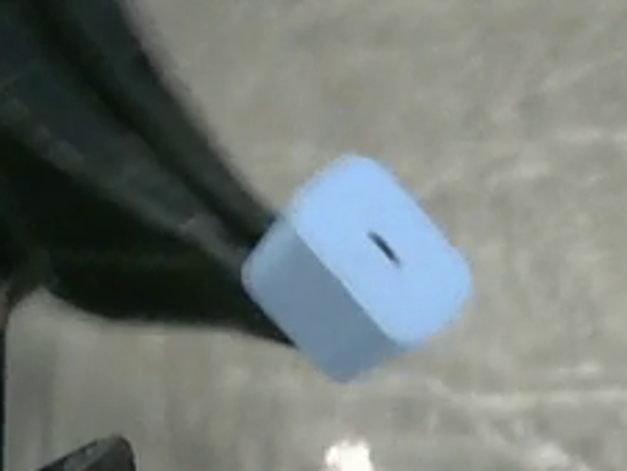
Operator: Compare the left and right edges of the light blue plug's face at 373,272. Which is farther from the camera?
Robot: the right edge
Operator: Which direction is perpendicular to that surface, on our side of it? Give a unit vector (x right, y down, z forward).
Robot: [0.22, -0.31, -0.92]
